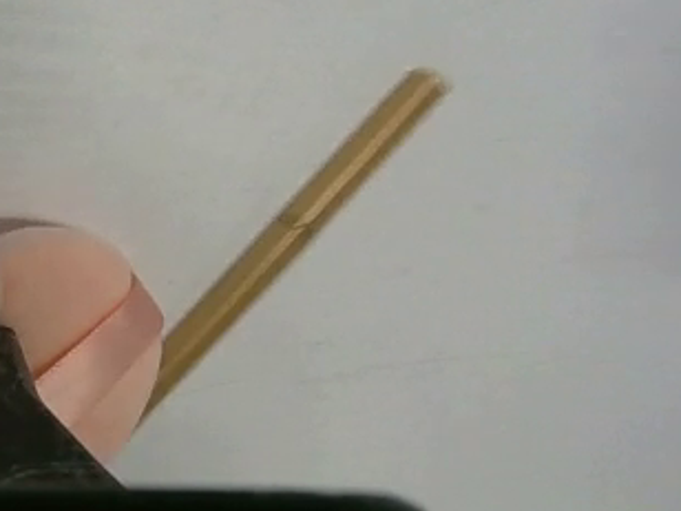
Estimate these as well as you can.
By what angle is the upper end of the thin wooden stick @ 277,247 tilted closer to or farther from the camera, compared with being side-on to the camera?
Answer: 4 degrees farther from the camera
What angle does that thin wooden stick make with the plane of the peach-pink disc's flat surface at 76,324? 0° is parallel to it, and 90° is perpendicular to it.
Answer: 23 degrees
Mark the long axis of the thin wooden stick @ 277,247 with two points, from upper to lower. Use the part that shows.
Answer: 436,72 and 131,406
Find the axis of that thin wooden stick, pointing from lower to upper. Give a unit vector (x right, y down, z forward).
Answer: [0.65, -0.75, 0.11]
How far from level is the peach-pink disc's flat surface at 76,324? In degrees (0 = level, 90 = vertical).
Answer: 23 degrees
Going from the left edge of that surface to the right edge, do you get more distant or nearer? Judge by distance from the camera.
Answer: More distant
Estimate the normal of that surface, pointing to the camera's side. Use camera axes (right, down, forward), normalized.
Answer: [0.78, 0.06, -0.63]
